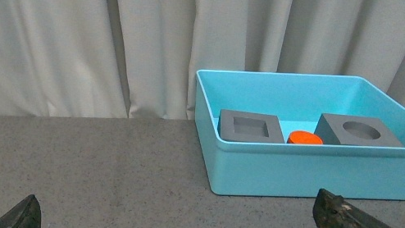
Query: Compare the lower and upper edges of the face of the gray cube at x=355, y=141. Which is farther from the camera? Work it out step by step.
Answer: Normal (right, down, forward): x=0.13, y=-0.86, z=-0.49
Result: Upper.
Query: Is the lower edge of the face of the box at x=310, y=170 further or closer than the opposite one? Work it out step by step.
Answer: Normal (right, down, forward): x=0.13, y=0.57, z=-0.81
Result: Further.
